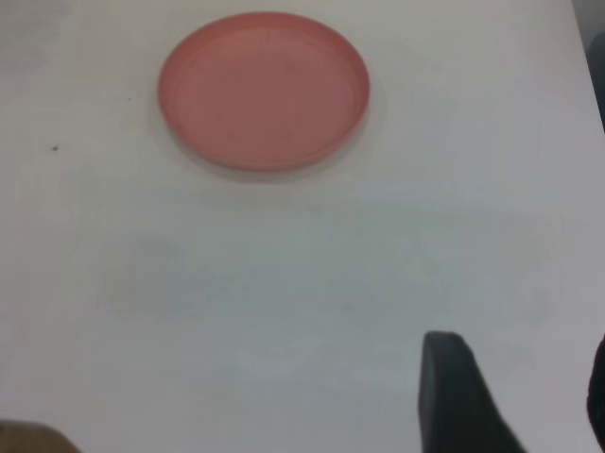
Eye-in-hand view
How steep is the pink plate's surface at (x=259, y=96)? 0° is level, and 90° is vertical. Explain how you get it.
Normal (right, down, forward): (0.01, -0.51, -0.86)
Up: (0.01, -0.52, -0.85)
Result: 0 degrees

